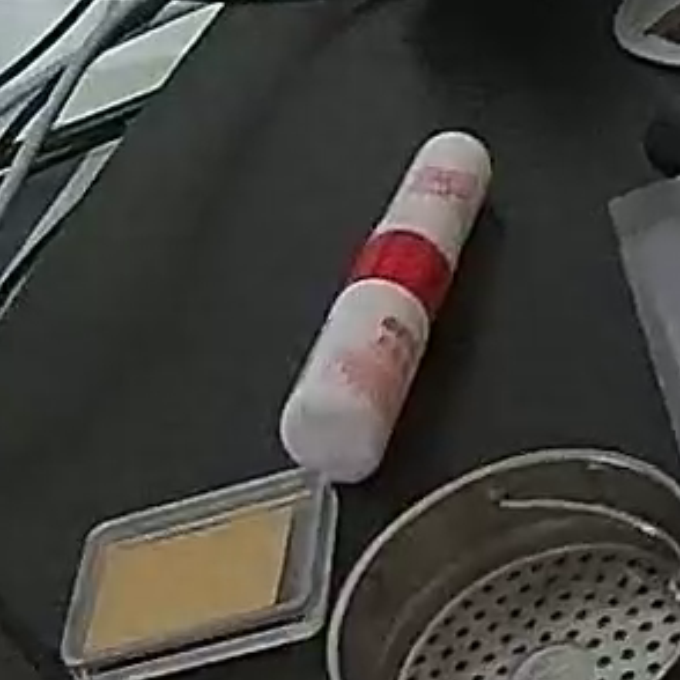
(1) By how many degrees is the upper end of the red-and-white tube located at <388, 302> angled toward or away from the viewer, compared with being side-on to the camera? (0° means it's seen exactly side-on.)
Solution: 49 deg away.
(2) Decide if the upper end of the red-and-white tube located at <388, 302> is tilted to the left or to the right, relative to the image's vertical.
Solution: Right.
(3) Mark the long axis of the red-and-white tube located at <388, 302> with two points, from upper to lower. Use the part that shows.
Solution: <465, 132> and <319, 475>
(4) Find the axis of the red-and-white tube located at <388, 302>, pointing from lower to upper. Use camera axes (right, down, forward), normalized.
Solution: (0.29, -0.63, 0.72)
